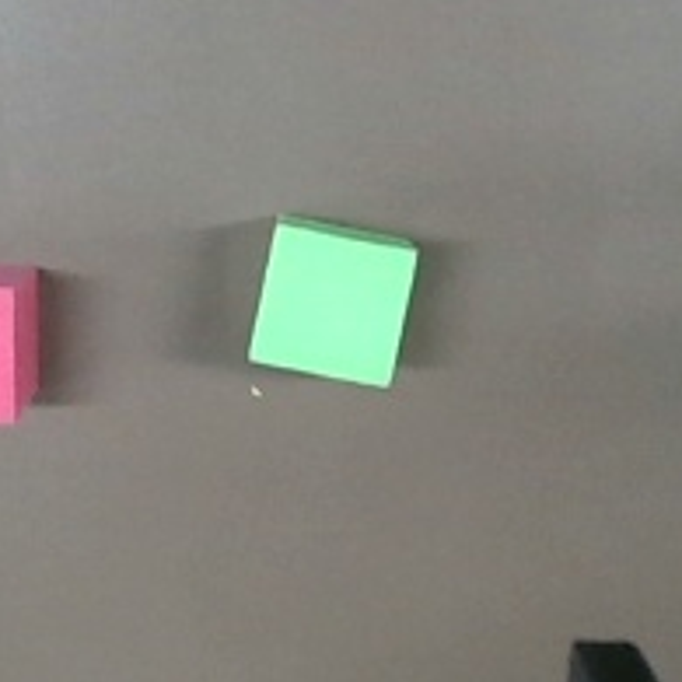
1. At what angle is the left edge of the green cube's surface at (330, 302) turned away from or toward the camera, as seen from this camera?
Toward the camera by 2°
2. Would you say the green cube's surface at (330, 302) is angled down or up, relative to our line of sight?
Down
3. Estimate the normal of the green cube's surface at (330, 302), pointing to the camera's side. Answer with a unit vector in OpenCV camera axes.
(0.04, 0.20, -0.98)
